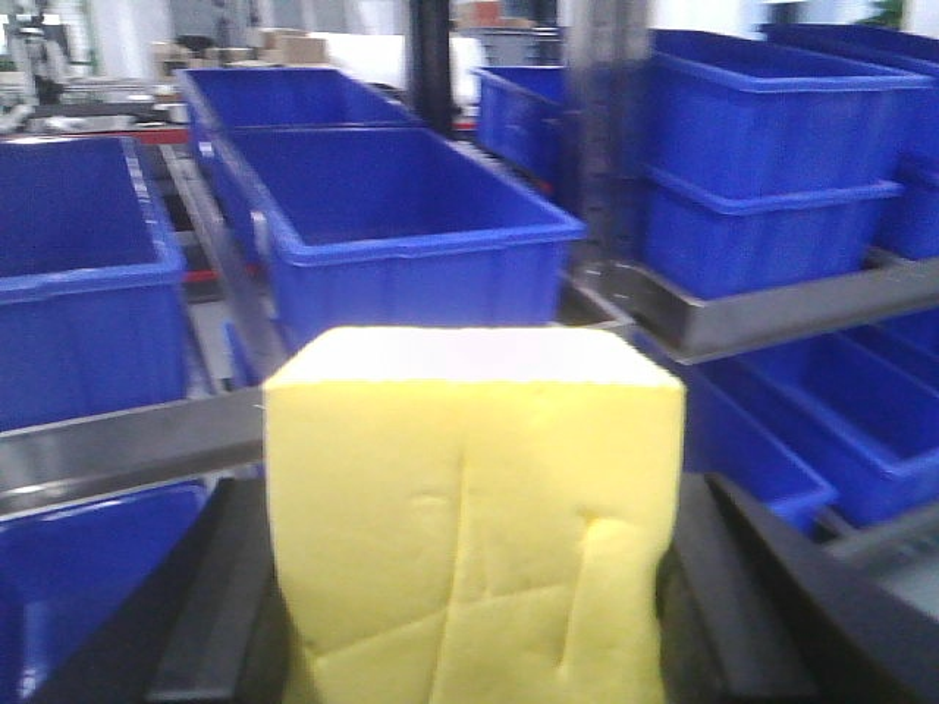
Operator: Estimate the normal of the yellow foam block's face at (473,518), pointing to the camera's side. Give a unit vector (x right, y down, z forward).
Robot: [0.12, 0.19, -0.98]
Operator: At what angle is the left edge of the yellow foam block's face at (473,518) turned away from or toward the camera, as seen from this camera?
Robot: 8 deg toward
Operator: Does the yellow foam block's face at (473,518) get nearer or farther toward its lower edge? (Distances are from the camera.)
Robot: Farther
